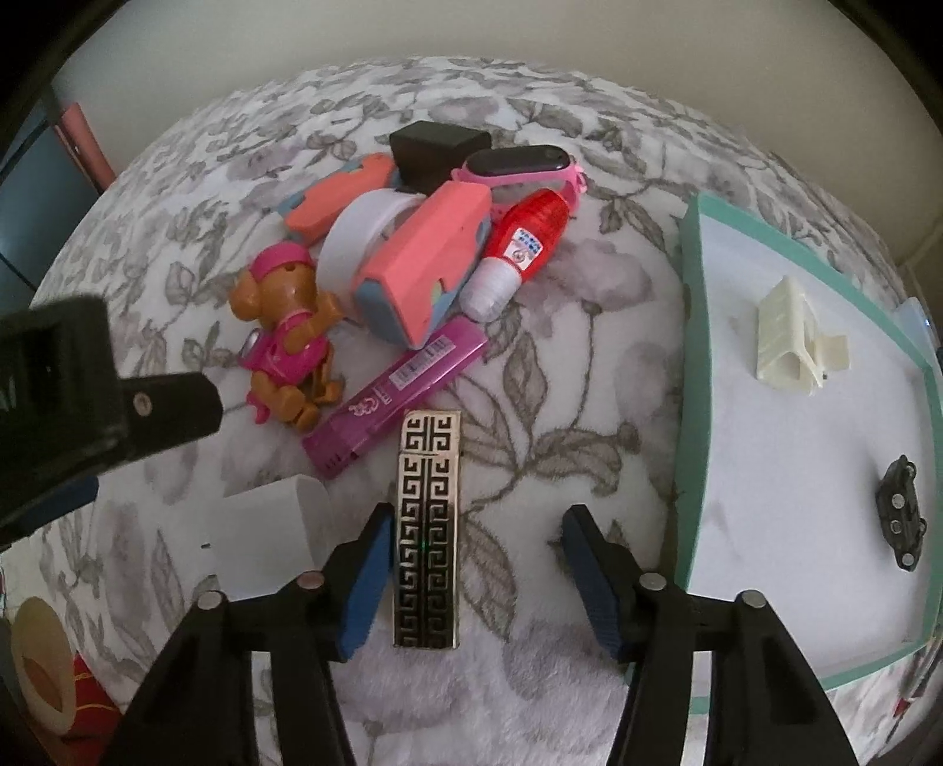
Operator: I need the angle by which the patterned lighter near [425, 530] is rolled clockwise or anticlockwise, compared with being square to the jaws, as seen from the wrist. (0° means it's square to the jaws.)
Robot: clockwise by 1 deg
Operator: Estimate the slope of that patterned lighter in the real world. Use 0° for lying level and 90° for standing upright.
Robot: 0 deg
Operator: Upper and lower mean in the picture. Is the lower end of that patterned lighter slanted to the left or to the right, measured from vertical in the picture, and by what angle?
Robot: to the left by 2 deg
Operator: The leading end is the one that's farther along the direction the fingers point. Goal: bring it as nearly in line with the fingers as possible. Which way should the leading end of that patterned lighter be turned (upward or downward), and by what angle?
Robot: turn it downward by 57 deg
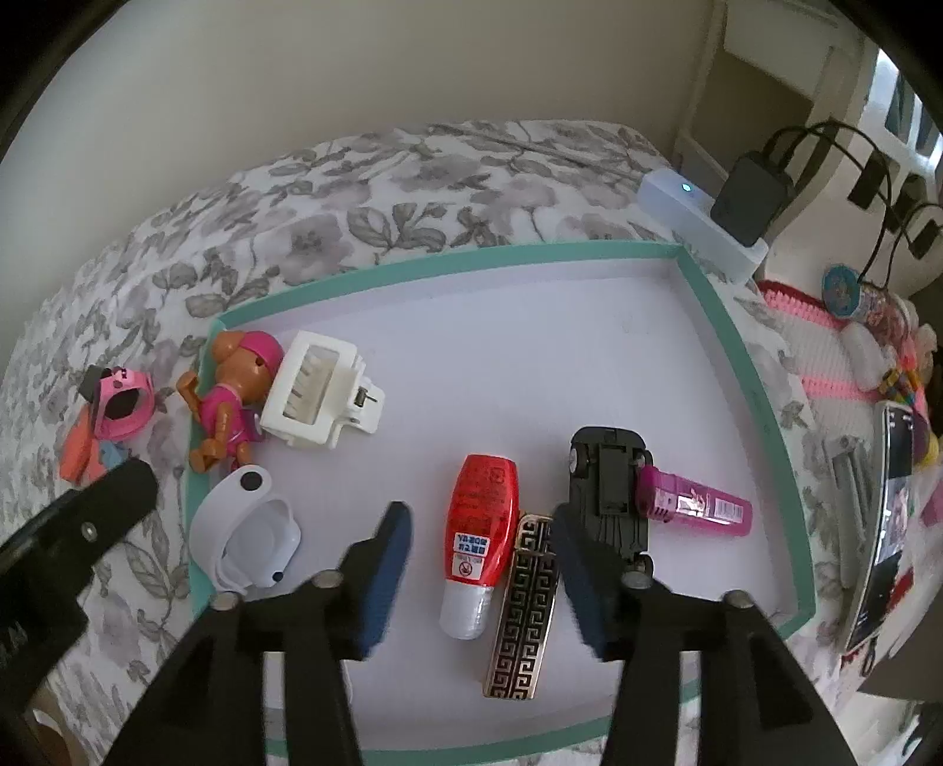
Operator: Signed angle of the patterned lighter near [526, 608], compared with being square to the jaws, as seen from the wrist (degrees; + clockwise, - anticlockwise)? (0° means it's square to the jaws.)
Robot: 10
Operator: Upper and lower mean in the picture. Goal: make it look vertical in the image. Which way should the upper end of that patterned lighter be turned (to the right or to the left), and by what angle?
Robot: turn it to the left by 9 deg
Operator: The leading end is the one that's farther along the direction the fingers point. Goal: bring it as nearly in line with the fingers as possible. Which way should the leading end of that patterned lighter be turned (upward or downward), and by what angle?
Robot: turn it downward by 55 deg
